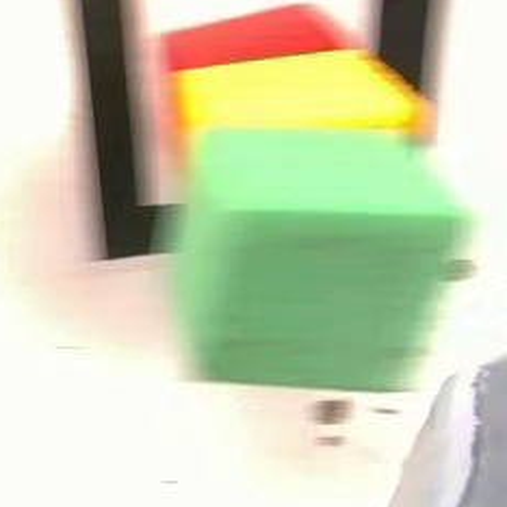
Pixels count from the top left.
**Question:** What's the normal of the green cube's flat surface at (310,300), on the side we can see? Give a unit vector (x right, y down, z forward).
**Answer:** [0.21, 0.48, -0.85]

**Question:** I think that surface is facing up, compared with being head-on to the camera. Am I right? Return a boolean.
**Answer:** False

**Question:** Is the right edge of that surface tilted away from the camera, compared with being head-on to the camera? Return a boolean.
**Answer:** True

